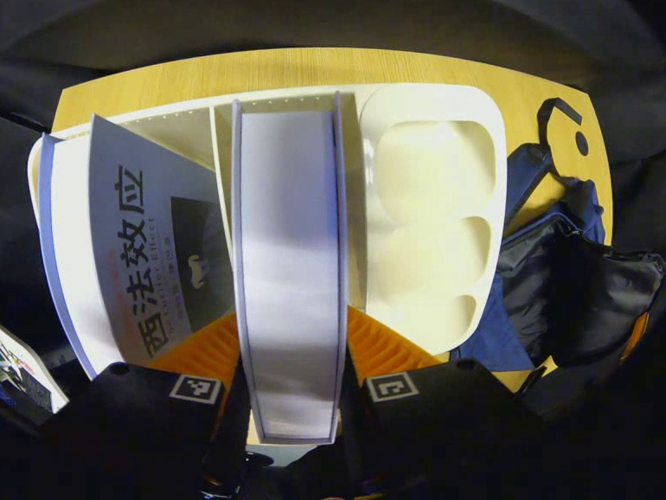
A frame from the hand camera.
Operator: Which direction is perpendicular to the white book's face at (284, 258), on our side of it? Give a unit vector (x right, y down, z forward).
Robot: x=0.13, y=0.13, z=-0.98
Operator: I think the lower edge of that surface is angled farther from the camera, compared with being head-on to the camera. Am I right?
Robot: yes
